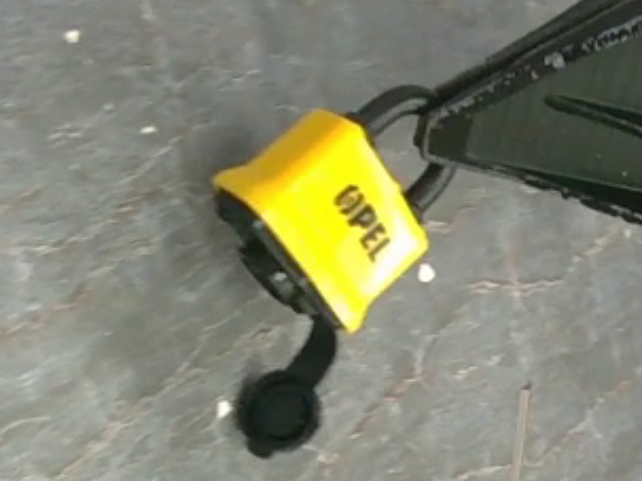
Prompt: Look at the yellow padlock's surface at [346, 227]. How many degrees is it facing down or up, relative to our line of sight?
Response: down by 9 degrees

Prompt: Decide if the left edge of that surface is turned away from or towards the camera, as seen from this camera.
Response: towards the camera

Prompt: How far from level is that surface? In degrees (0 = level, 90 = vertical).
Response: 20 degrees

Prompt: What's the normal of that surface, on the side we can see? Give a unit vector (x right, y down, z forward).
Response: [0.49, 0.15, -0.86]

